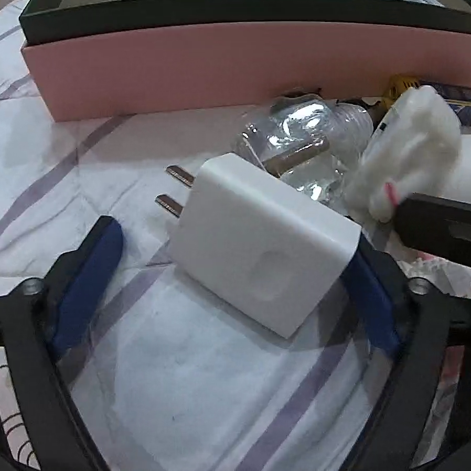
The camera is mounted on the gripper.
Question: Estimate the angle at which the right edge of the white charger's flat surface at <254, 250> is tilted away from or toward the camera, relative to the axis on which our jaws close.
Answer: 27° toward

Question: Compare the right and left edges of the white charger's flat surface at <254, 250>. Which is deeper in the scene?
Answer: left

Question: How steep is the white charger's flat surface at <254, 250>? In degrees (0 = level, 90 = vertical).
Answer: 54°

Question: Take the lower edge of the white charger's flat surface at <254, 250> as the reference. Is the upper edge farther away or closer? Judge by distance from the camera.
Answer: closer

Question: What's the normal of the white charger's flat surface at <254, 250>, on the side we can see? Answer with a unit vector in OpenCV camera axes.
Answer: (-0.41, 0.41, -0.82)

